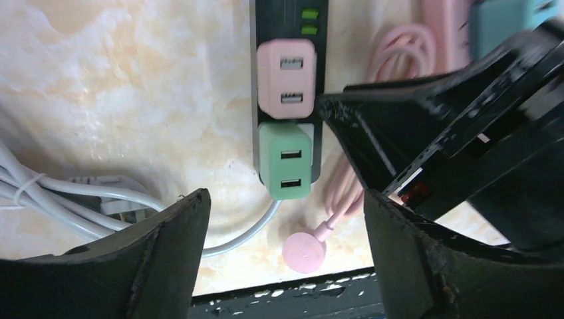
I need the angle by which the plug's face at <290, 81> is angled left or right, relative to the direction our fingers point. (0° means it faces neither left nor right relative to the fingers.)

15° right

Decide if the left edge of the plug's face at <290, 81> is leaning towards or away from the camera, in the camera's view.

towards the camera

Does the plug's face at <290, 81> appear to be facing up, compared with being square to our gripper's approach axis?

yes

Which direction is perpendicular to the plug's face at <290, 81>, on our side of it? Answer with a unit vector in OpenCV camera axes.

x=0.20, y=0.31, z=-0.93

